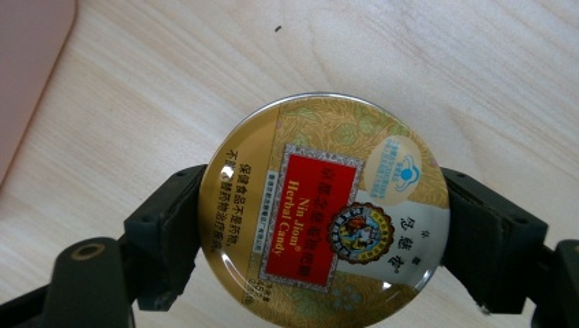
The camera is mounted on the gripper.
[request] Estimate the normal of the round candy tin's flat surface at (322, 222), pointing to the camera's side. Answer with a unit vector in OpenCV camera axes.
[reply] (-0.03, 0.17, -0.98)
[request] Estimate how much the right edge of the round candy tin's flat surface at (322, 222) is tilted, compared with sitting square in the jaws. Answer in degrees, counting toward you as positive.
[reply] 2
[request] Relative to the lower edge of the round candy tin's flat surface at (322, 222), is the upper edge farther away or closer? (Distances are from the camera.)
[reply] Closer
